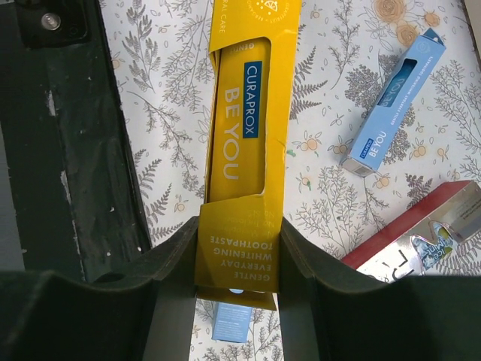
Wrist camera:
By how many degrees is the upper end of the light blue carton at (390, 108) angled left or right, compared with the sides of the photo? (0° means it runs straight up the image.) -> 28 degrees right
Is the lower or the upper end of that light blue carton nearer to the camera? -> lower
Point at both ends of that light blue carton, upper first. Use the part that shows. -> (433, 30) and (355, 174)
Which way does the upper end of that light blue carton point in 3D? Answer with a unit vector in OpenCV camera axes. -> (0.52, -0.84, 0.15)
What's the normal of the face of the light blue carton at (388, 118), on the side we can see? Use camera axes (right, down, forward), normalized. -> (-0.04, -0.14, -0.99)
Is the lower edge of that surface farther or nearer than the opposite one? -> nearer
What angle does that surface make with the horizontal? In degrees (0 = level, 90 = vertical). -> 7 degrees
